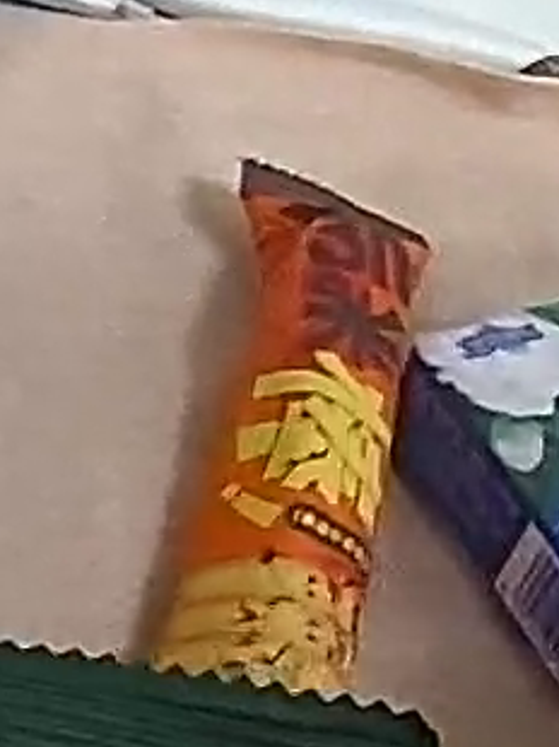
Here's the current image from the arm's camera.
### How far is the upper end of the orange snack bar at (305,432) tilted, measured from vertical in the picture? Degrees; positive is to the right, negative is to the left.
11

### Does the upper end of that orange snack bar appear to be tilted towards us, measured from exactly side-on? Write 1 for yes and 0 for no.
0

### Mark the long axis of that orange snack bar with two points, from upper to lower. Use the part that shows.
(352,179) and (253,686)

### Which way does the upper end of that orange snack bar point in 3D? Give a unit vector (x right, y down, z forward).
[0.16, -0.71, 0.69]

